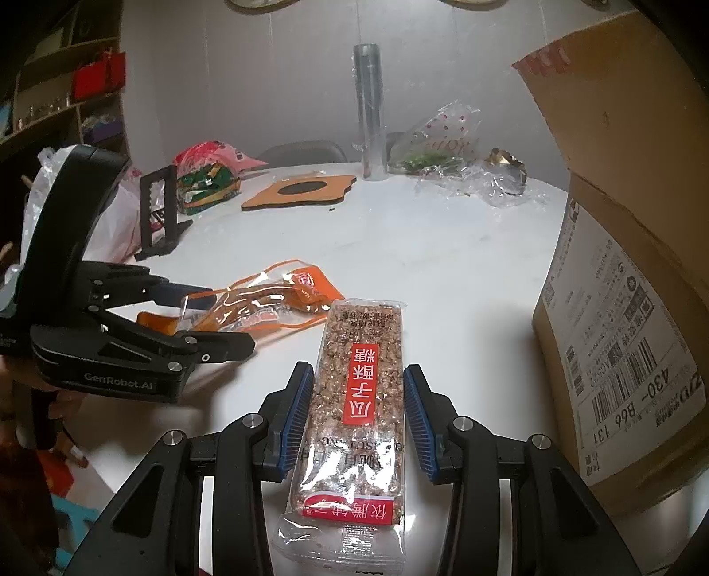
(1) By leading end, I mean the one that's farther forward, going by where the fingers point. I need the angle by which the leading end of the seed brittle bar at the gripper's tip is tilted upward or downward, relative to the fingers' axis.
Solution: 28 deg up
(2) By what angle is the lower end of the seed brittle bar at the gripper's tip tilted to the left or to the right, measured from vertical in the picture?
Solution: 6 deg left
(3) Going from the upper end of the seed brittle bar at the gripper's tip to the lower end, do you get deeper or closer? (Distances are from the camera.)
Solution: closer
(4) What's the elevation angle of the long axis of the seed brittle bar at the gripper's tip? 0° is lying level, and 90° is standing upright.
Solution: 4 deg
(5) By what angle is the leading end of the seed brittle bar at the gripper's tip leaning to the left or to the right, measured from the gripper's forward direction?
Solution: 6 deg right
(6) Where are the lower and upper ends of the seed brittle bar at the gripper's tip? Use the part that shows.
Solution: (343, 523) and (367, 301)
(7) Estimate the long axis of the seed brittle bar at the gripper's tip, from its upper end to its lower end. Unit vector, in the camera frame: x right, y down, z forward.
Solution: x=-0.10, y=0.64, z=-0.76
